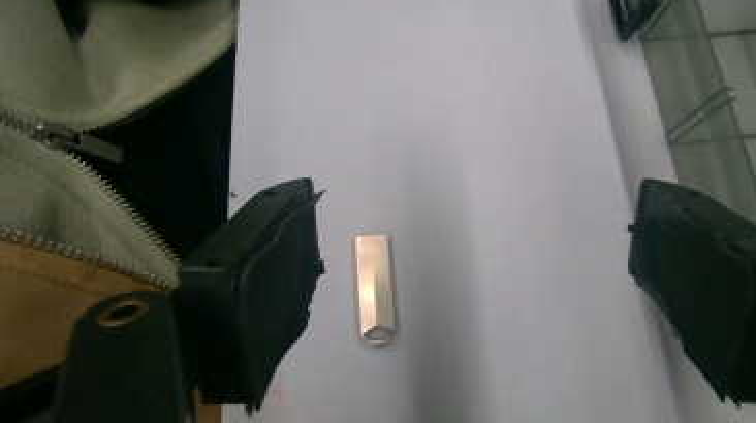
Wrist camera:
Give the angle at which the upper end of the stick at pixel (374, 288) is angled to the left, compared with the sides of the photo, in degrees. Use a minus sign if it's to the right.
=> 4
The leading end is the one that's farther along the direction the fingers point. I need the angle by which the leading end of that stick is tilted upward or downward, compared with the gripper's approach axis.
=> up by 53°
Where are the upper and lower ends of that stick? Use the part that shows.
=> (370, 235) and (377, 344)
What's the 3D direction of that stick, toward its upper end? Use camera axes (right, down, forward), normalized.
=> x=-0.07, y=-0.96, z=0.26
